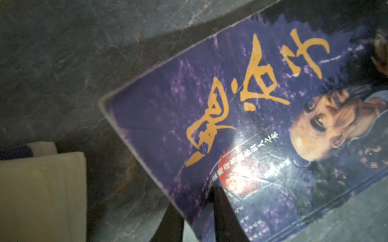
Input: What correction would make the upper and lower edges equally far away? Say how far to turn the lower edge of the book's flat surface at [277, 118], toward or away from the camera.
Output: Turn it 4 degrees toward the camera.
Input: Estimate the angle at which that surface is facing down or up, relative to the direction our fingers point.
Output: 24 degrees up.
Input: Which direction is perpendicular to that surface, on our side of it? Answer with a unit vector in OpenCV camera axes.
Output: x=0.07, y=0.06, z=-1.00
